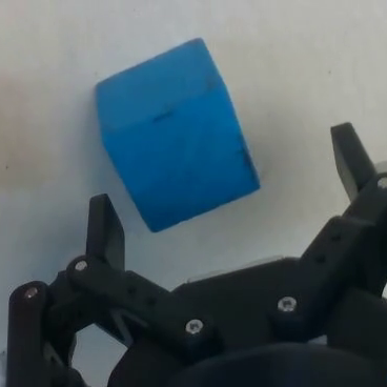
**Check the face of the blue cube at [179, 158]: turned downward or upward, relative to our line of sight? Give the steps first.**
Normal (right, down, forward): [0.17, 0.50, -0.85]
Result: down

